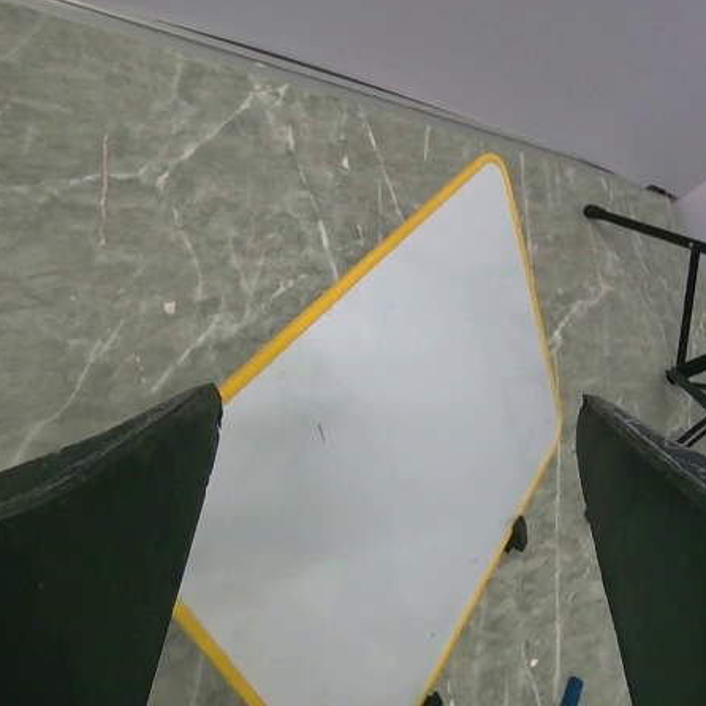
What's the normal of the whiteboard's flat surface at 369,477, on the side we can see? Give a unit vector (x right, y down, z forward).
x=0.75, y=0.09, z=-0.65
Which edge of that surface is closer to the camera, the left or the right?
Left.
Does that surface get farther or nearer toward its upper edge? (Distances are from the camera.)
Nearer.
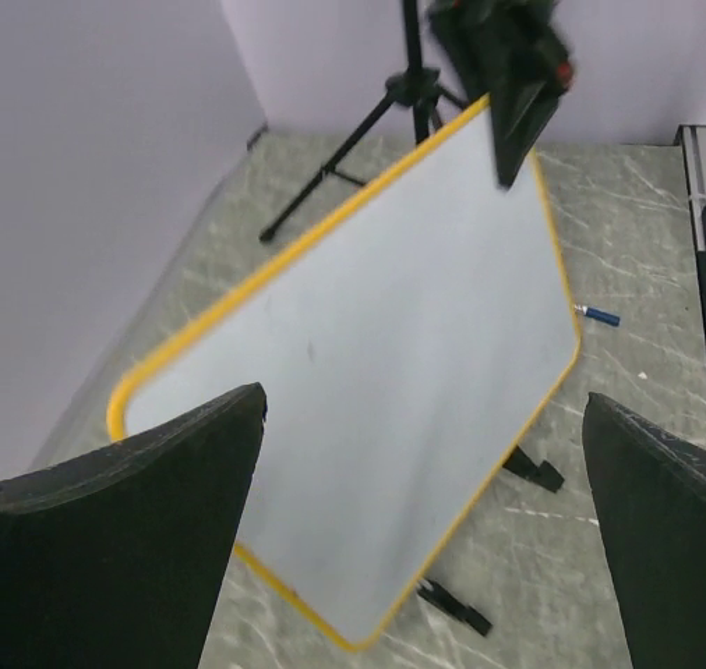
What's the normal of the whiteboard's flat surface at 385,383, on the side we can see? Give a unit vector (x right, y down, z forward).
x=0.60, y=0.17, z=-0.78
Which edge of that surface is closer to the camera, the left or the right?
Left.
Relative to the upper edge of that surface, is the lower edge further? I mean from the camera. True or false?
True.
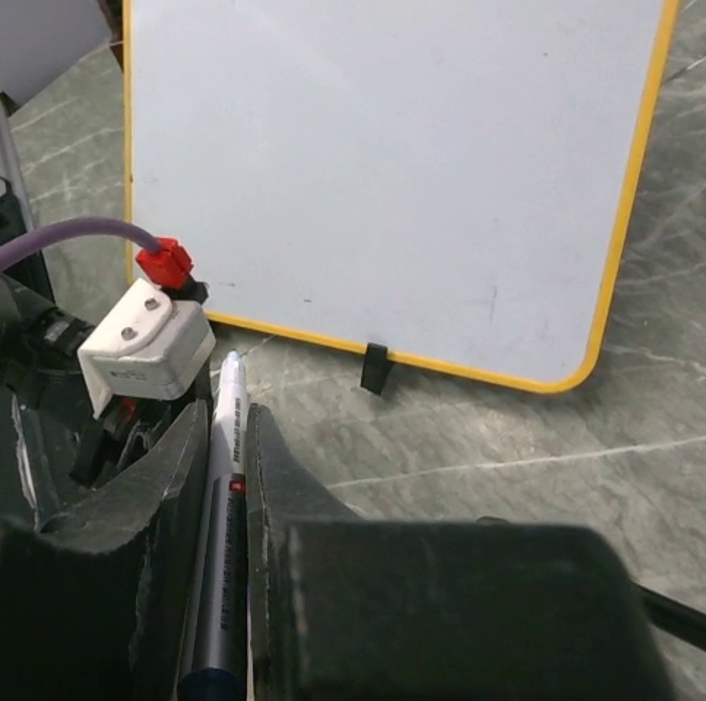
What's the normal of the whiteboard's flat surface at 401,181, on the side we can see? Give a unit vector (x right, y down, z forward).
x=-0.42, y=0.21, z=-0.88
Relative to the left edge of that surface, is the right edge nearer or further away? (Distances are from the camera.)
Nearer.
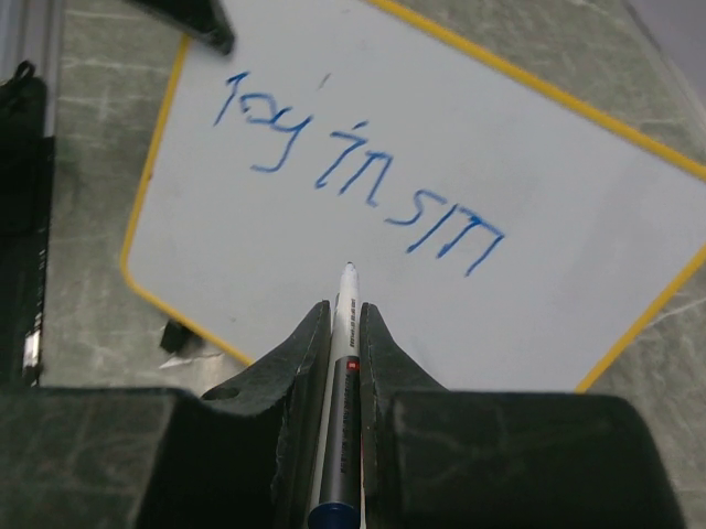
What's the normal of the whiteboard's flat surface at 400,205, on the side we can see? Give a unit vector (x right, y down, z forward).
x=-0.29, y=0.29, z=-0.91
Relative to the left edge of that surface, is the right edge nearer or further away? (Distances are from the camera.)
Nearer.
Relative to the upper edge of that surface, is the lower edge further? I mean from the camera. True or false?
True.
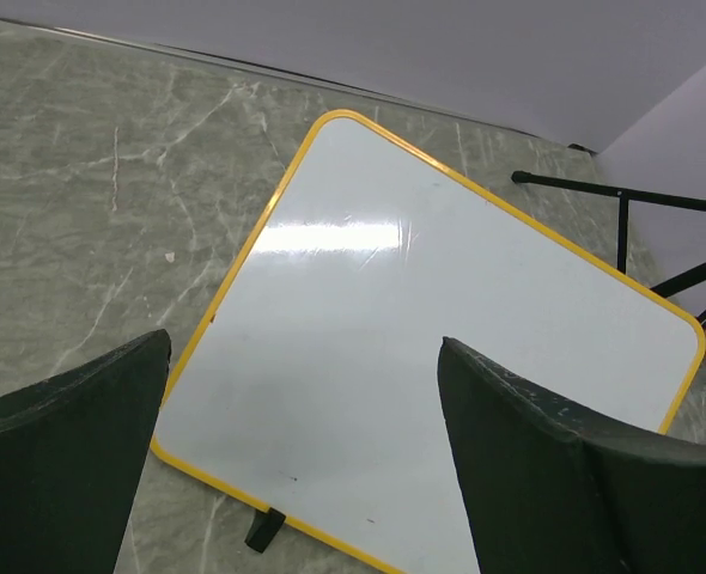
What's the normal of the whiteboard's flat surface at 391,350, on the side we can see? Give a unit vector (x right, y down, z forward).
x=0.16, y=0.00, z=-0.99
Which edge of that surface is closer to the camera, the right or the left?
Left.
